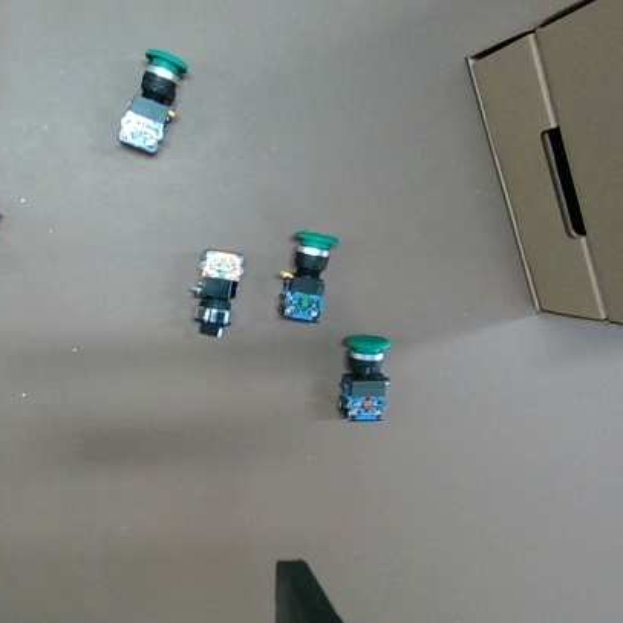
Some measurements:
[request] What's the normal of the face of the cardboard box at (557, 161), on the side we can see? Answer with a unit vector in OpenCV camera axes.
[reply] [-0.90, 0.36, -0.23]
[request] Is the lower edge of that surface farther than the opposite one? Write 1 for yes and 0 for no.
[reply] 1
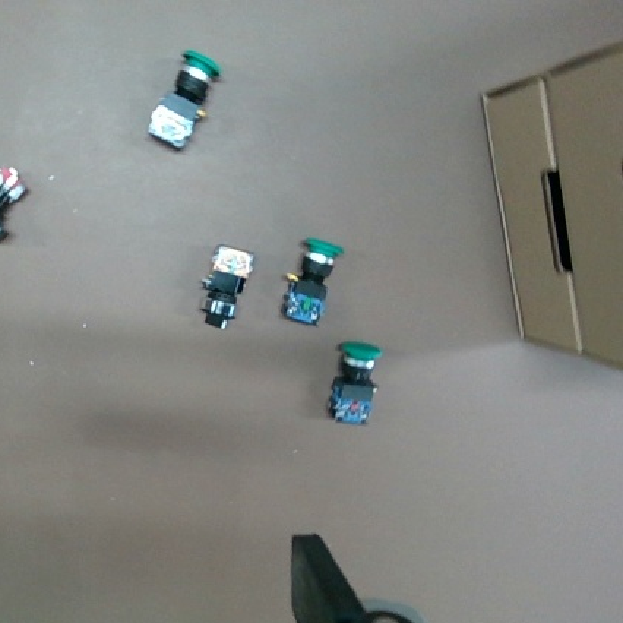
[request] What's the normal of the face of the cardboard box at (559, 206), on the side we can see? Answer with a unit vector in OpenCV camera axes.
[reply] [-0.94, 0.26, -0.22]
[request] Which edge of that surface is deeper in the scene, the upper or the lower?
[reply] lower
